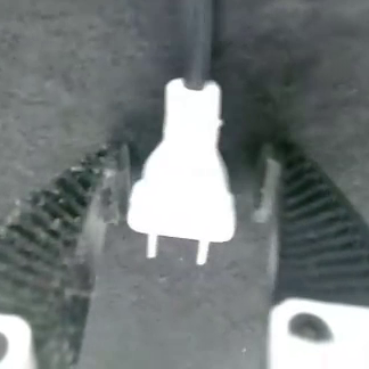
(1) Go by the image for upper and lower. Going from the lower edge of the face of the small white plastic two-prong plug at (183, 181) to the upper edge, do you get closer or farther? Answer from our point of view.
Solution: closer
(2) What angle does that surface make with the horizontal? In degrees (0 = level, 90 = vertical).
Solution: 15°
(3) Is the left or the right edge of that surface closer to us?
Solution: the right edge
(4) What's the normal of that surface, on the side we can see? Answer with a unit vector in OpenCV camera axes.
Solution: (-0.12, 0.60, -0.79)
